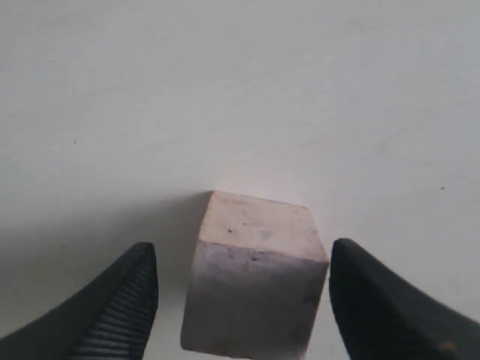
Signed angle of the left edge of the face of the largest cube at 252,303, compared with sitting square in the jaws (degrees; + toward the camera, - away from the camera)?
-4
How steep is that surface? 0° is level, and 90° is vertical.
1°
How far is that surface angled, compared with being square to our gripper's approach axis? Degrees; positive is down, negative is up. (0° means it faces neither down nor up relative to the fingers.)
-5
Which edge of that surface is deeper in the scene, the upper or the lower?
lower
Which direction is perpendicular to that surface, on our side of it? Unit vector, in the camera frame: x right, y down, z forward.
[-0.05, 0.30, -0.95]
